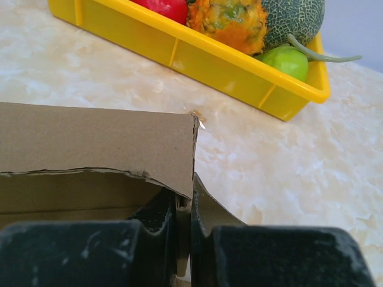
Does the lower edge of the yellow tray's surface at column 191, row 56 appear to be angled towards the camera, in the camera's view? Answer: No.
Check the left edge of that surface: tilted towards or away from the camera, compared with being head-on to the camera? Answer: Away from the camera.
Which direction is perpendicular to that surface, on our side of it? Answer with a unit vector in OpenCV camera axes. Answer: x=-0.34, y=0.80, z=-0.49
